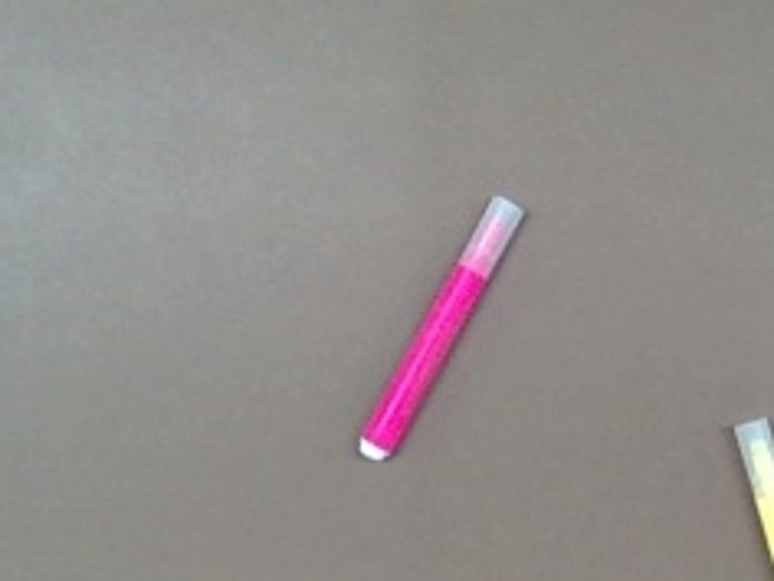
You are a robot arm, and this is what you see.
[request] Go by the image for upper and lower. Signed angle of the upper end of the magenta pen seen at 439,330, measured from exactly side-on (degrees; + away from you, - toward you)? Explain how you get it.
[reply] Ends: upper 511,201; lower 368,457
Axis, lower to upper (right, down, forward): (0.49, -0.87, 0.01)
Result: 0
